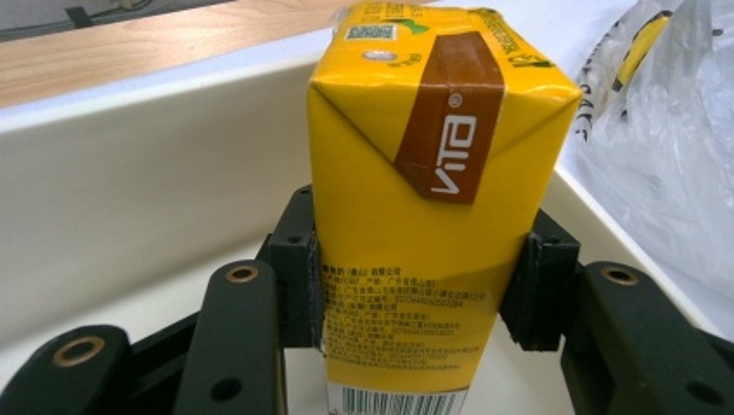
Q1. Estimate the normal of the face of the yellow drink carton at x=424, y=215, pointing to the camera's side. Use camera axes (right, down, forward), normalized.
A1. (-0.04, 0.54, -0.84)

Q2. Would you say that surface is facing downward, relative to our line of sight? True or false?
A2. true

